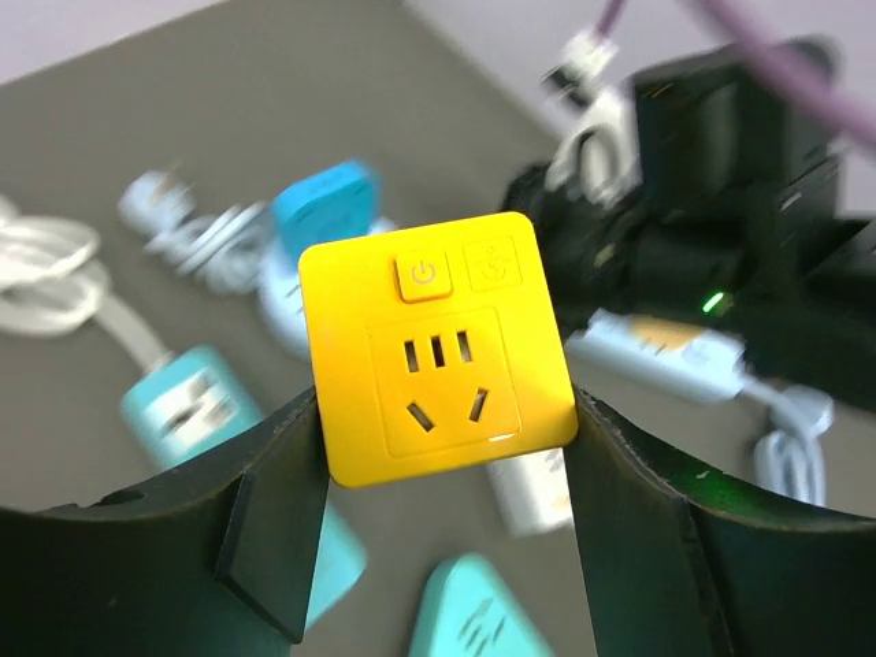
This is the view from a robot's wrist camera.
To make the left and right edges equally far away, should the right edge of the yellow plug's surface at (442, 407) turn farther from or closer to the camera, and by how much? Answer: Turn it 3° closer to the camera.
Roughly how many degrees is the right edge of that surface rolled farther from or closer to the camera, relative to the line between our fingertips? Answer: 5° farther.
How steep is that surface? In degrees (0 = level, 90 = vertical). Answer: 17°.
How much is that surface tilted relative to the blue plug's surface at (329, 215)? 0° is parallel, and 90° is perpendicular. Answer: 76°.
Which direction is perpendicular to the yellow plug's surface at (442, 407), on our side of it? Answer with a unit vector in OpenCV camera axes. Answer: (0.05, -0.20, -0.98)
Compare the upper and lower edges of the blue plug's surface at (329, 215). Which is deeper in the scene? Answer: Lower.
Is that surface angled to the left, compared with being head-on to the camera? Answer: No.
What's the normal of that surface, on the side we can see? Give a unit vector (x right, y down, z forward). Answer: (0.67, 0.65, -0.35)
